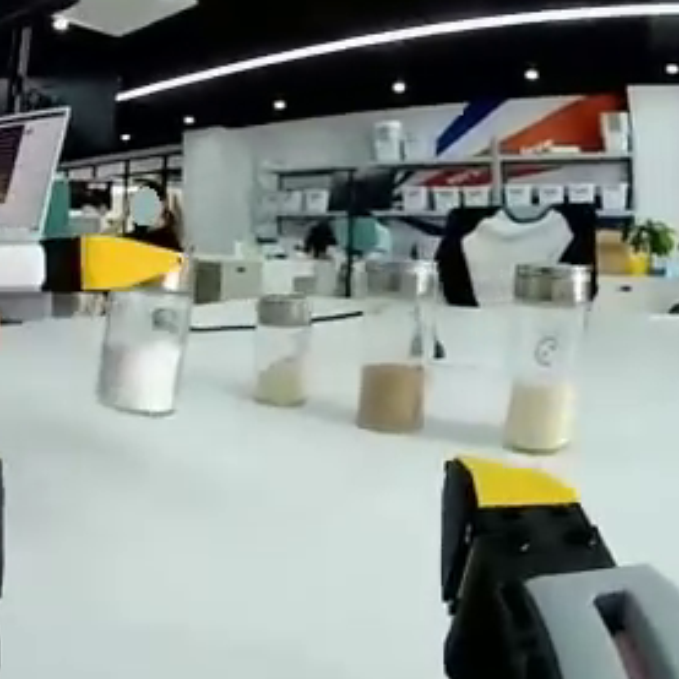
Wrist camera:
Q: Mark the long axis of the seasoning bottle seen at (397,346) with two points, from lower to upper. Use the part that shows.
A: (388,431) and (401,260)
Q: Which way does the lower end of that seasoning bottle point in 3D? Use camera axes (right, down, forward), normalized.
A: (-0.05, 0.99, 0.16)
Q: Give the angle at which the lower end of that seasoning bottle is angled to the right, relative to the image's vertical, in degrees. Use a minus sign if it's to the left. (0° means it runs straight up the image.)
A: -4
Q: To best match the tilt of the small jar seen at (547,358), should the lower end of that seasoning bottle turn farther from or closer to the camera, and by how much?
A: 0 deg
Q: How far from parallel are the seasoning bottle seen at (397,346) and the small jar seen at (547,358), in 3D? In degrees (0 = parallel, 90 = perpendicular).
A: 1 deg
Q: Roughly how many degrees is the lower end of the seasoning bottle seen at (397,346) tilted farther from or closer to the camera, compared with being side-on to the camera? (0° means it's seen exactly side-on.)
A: 10 deg farther
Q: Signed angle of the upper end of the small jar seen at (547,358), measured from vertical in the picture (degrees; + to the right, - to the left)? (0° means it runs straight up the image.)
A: 6
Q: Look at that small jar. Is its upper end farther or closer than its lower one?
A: closer
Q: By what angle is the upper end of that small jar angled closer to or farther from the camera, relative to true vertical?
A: 1 deg farther
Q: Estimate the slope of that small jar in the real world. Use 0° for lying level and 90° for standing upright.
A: 89 deg
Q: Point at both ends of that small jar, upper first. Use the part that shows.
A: (553,265) and (534,451)
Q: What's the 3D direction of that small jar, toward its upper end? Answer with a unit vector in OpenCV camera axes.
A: (0.04, -0.99, -0.16)
